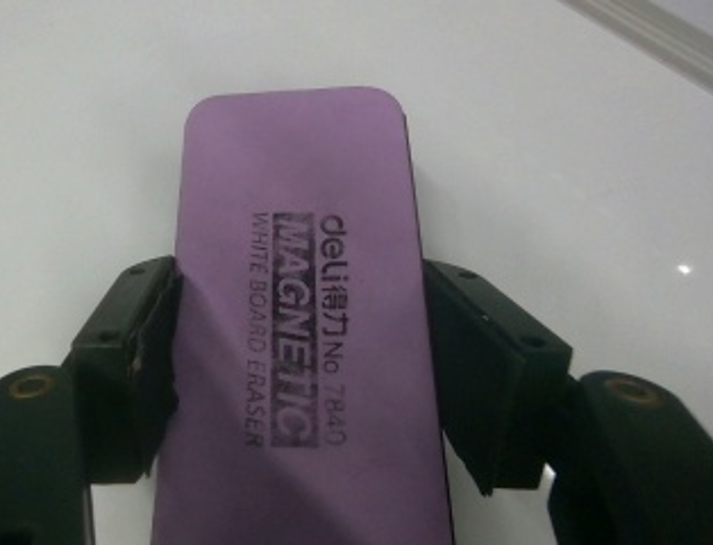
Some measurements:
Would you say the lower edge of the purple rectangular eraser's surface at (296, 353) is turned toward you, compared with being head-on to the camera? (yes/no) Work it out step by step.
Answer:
Normal (right, down, forward): [0.10, -0.32, -0.94]
Result: Yes.
